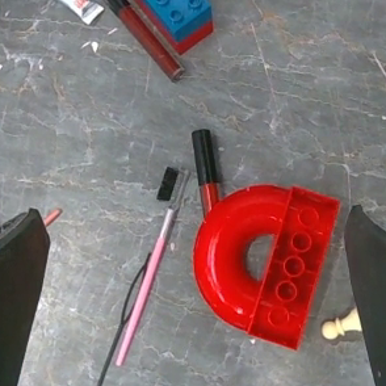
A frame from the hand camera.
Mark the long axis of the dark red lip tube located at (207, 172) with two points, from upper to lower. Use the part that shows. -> (201, 129) and (212, 215)
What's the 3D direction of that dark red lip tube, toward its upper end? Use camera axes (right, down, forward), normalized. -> (-0.12, -0.98, 0.19)
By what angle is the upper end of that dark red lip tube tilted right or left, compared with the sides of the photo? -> Left by 7°.
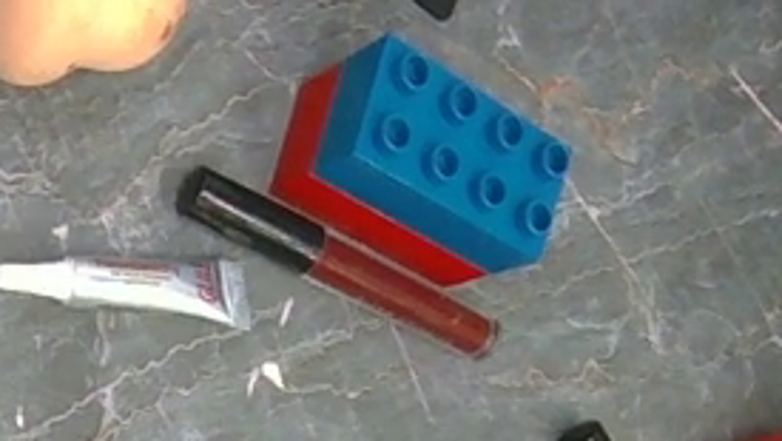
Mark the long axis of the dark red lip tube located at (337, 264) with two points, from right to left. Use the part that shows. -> (494, 344) and (182, 185)
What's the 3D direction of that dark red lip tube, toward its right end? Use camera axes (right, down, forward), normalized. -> (0.78, 0.43, 0.46)
